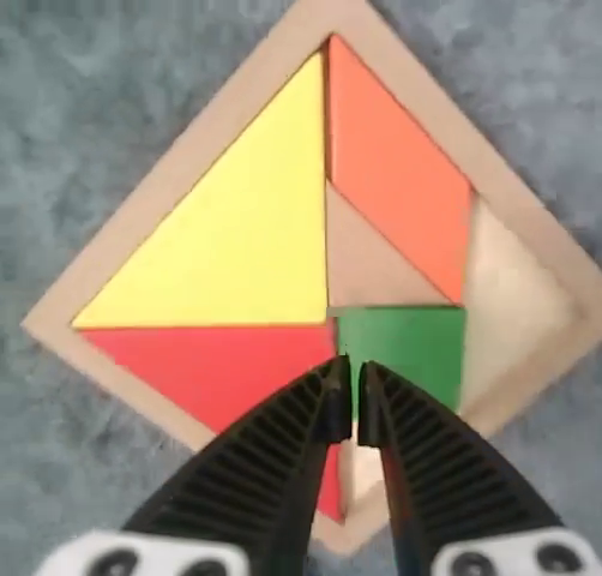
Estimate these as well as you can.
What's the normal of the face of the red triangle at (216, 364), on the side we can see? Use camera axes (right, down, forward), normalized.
[-0.08, 0.31, -0.95]
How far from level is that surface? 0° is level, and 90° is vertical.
1 degree
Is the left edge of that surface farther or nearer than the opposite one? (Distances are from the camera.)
farther
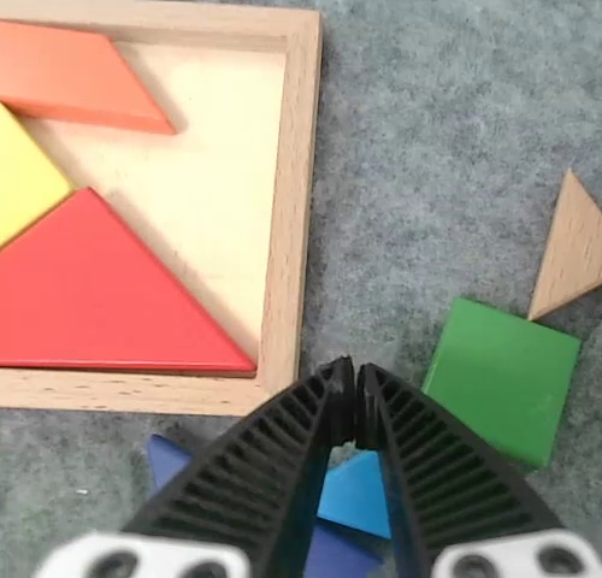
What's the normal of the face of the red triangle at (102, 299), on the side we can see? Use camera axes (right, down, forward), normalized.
[-0.08, -0.22, -0.97]
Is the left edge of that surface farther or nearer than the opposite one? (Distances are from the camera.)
farther
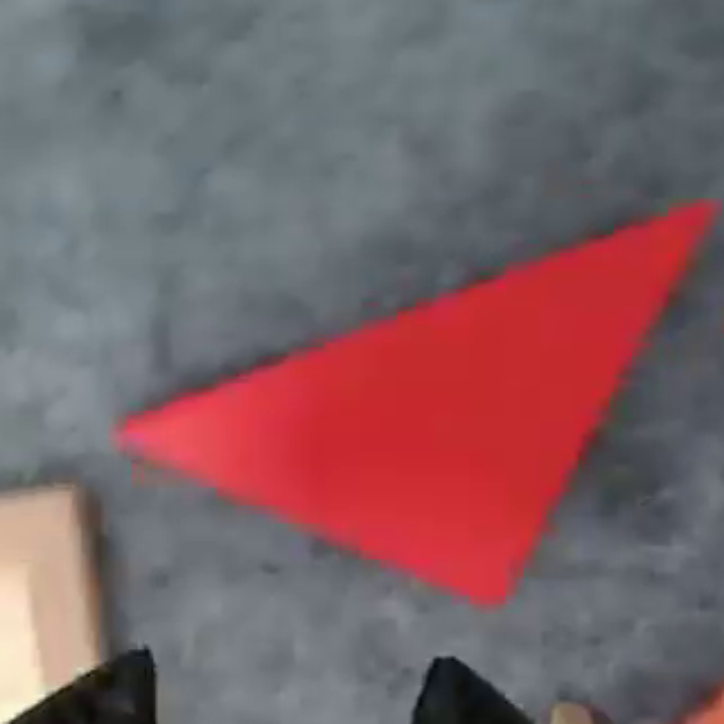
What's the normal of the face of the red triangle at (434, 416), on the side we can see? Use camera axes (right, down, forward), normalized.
[0.06, 0.00, -1.00]
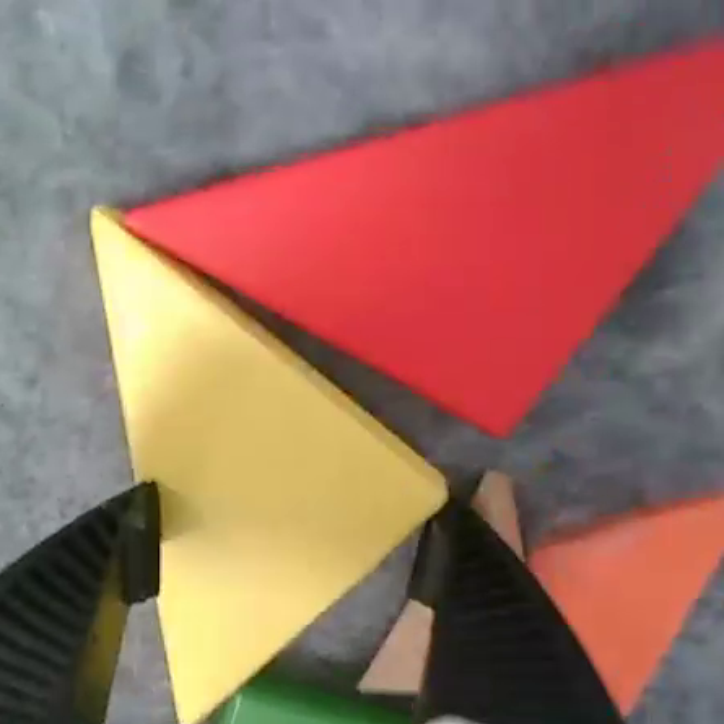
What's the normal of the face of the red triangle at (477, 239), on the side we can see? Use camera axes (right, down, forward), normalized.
[0.13, 0.29, -0.95]
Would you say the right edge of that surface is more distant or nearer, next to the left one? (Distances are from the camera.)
more distant
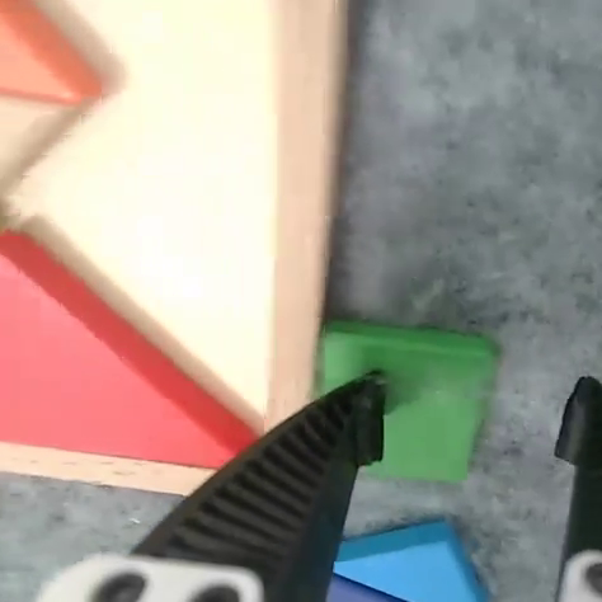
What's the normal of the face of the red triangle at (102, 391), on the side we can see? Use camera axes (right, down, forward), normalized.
[-0.20, 0.48, -0.86]
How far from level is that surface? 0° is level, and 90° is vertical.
1 degree
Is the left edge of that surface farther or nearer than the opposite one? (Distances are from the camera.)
farther
